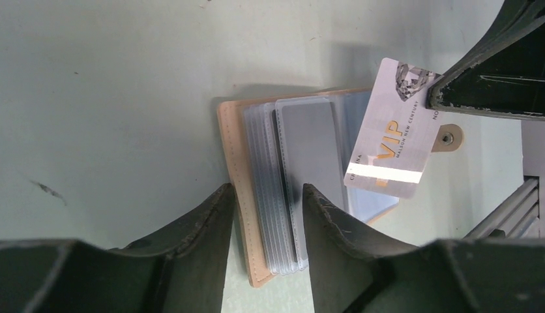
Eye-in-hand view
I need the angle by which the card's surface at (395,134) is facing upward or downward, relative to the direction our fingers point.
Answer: 41° upward.
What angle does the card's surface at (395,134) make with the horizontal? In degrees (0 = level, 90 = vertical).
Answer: 30°.
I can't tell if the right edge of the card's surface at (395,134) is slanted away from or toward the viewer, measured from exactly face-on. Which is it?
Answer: Away from the viewer.
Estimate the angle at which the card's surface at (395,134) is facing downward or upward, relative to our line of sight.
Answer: 6° downward.
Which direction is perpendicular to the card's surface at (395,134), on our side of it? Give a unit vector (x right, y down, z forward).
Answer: x=0.11, y=0.17, z=-0.98
